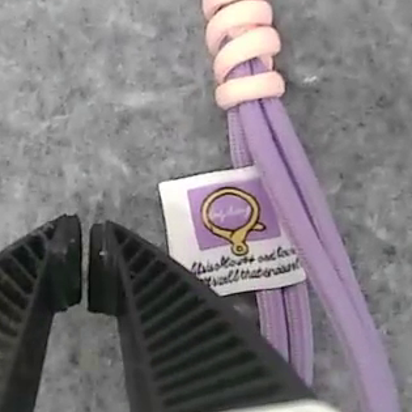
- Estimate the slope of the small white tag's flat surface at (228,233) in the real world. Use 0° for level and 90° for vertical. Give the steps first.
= Normal (right, down, forward): x=0.16, y=0.00, z=-0.99
Up: x=0.26, y=0.00, z=-0.97
Result: 6°
